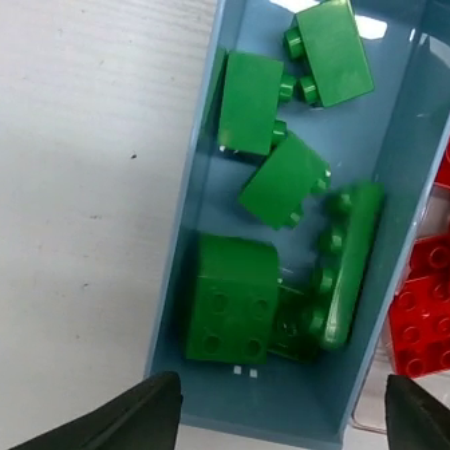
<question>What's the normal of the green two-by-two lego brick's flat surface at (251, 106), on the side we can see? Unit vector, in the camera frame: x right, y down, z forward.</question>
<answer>[-0.04, 0.17, -0.98]</answer>
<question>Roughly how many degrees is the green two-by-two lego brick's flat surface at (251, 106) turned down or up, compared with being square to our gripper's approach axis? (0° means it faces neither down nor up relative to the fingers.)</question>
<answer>30° up</answer>
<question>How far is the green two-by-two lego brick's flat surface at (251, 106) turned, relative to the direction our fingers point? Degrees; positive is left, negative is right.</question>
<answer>-7</answer>
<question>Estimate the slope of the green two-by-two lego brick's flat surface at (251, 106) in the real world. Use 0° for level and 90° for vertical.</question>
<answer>1°</answer>
